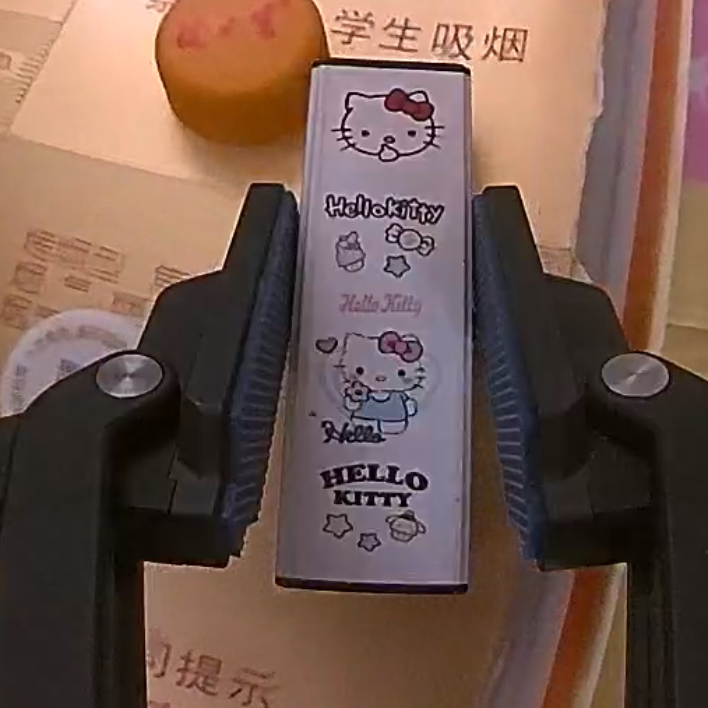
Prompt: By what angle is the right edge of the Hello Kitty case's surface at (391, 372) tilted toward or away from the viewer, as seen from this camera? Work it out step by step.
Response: Normal (right, down, forward): x=-0.04, y=-0.19, z=-0.98
Result: 0 degrees.

